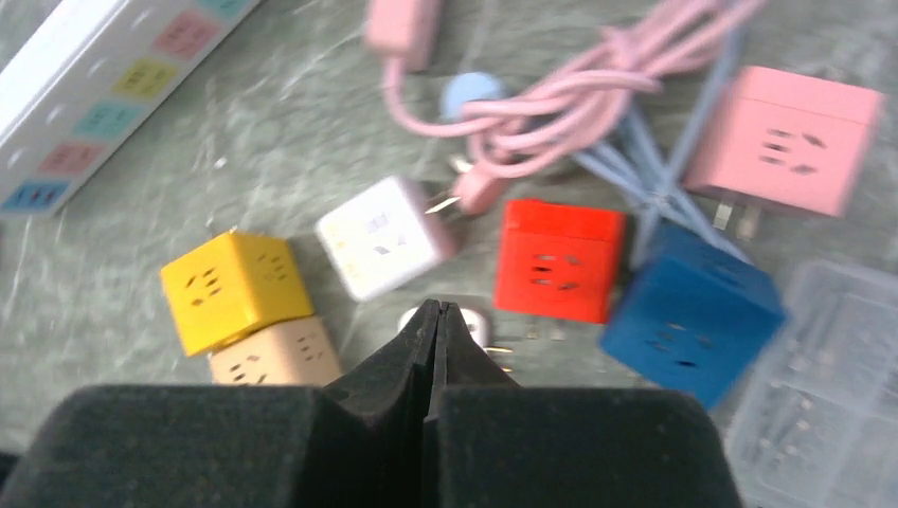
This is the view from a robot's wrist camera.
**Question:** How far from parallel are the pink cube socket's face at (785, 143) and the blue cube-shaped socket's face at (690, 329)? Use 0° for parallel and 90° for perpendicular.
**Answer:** 17 degrees

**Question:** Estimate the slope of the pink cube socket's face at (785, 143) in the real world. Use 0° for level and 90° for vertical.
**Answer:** 0 degrees

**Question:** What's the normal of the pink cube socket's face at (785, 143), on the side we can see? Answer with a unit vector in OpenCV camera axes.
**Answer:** x=-0.21, y=0.08, z=-0.98

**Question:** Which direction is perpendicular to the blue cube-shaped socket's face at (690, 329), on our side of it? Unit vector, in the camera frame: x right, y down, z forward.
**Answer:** x=-0.38, y=0.28, z=-0.88

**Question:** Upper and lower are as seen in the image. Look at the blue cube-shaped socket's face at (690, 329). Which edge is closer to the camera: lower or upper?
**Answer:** the upper edge

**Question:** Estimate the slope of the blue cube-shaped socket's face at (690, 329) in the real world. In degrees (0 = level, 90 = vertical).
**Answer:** 16 degrees

